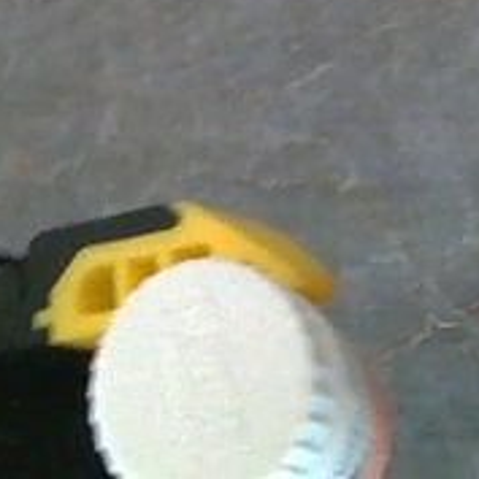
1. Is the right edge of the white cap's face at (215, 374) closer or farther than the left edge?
Closer
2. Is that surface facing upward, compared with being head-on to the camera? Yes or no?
Yes
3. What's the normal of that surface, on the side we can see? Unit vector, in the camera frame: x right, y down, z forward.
[-0.24, -0.24, -0.94]
